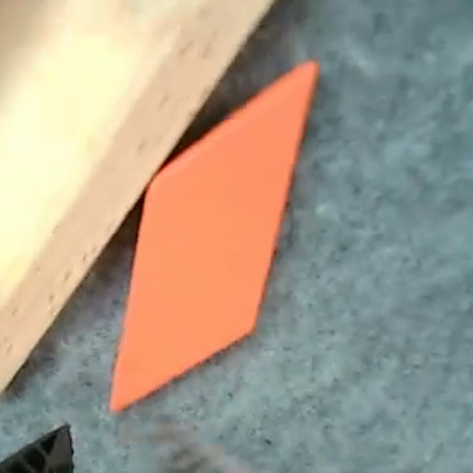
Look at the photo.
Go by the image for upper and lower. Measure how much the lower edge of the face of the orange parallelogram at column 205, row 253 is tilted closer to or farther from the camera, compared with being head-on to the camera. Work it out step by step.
Normal (right, down, forward): (0.15, 0.27, -0.95)
Result: farther from the camera by 17 deg
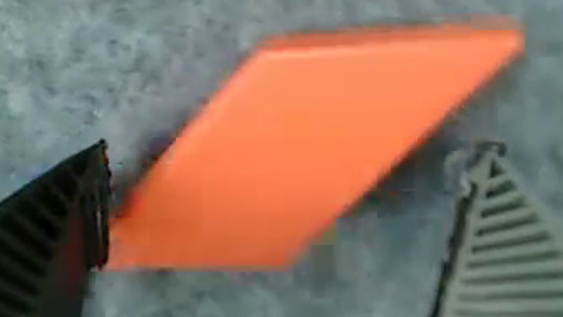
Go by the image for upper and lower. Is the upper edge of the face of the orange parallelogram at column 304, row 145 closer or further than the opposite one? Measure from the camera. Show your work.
Normal (right, down, forward): (0.01, 0.54, -0.84)
Result: closer
